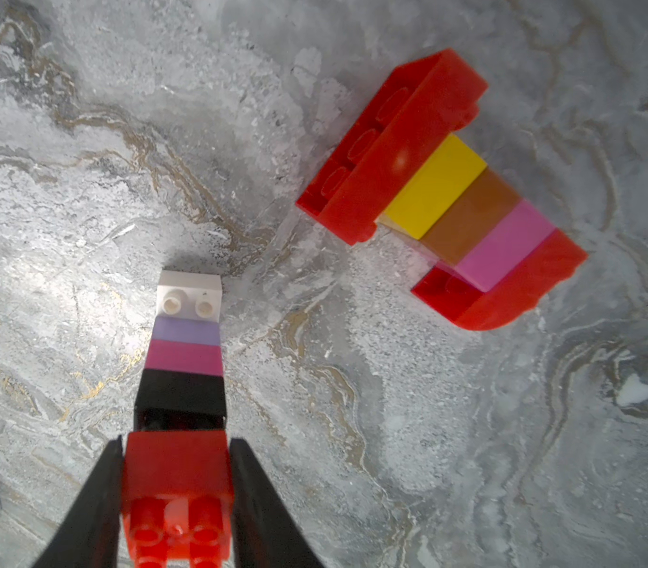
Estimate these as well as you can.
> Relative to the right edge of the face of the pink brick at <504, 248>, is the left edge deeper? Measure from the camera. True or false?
False
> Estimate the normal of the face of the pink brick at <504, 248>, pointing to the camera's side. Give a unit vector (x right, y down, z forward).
(0.34, 0.40, -0.85)
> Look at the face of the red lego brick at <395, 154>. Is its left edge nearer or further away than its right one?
Nearer
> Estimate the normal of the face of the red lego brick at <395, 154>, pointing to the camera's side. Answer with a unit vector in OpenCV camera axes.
(0.32, 0.39, -0.86)
